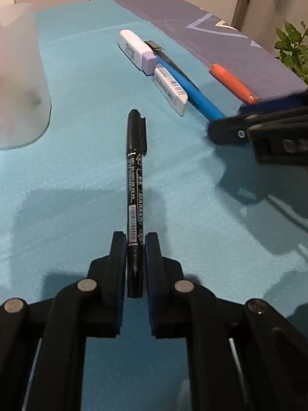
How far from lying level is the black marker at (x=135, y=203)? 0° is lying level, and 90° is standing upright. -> 0 degrees
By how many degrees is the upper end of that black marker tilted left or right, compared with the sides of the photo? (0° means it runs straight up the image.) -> 0 degrees
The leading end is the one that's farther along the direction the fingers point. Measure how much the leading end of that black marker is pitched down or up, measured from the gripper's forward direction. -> 43 degrees up
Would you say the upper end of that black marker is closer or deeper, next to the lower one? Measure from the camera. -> Deeper
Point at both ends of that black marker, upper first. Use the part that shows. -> (x=136, y=109) and (x=135, y=297)
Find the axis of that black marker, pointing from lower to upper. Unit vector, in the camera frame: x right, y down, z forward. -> x=-0.03, y=-0.90, z=0.43
